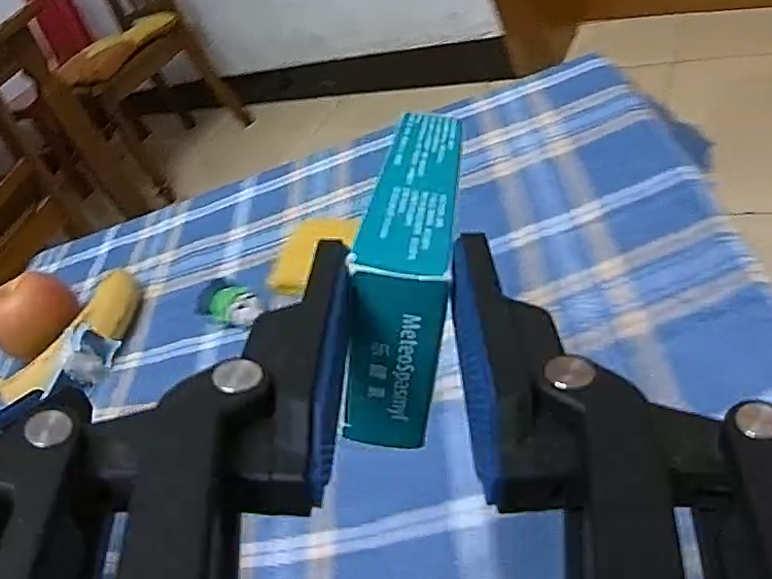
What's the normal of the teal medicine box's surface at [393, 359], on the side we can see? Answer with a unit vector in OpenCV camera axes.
x=-0.05, y=0.49, z=-0.87

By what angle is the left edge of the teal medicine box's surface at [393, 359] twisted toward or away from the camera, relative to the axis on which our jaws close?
away from the camera by 2°

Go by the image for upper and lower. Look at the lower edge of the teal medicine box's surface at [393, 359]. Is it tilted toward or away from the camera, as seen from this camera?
away from the camera

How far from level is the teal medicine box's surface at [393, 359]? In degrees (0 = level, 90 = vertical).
75°

